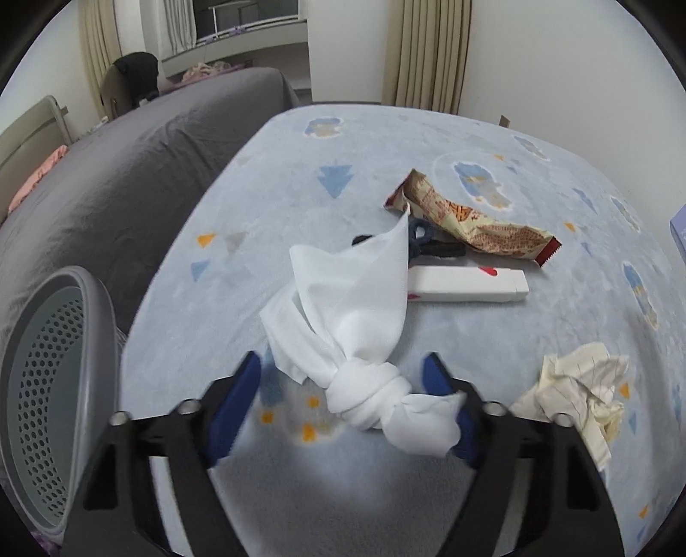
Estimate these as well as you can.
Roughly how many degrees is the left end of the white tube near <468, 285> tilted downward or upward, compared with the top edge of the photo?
upward by 2 degrees
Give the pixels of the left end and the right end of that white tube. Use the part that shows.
<407, 282> and <529, 287>
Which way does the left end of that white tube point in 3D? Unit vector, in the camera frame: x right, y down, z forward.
(-1.00, -0.03, 0.07)
